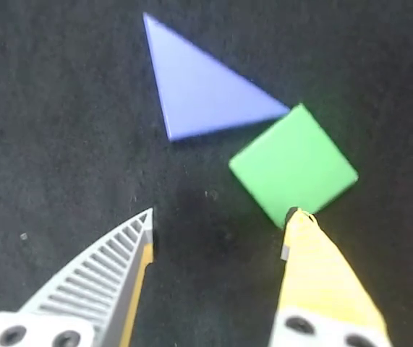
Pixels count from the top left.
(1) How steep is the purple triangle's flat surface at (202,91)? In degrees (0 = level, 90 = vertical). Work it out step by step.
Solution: Normal (right, down, forward): [0.06, 0.08, -1.00]
Up: [0.05, 0.08, -1.00]
Result: 0°
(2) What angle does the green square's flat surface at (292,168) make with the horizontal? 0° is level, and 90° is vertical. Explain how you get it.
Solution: Normal (right, down, forward): [0.04, 0.12, -0.99]
Up: [0.05, 0.08, -1.00]
Result: 2°
